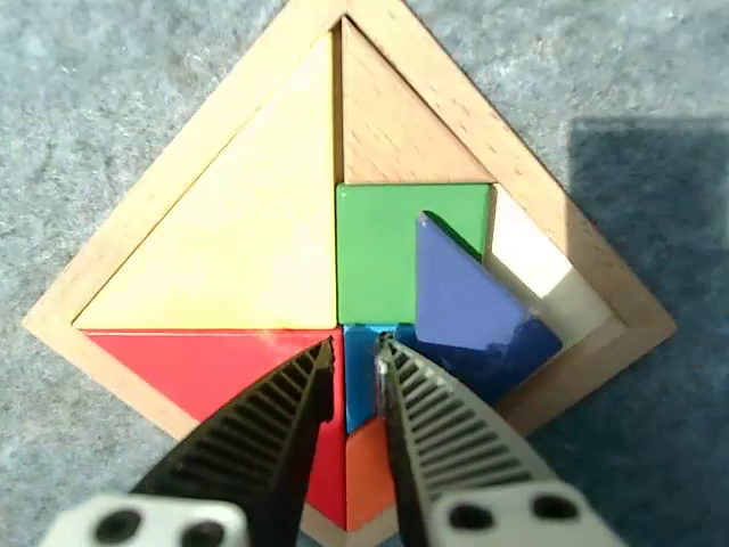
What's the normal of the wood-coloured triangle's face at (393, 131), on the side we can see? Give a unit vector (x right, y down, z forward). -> x=-0.01, y=0.36, z=-0.93
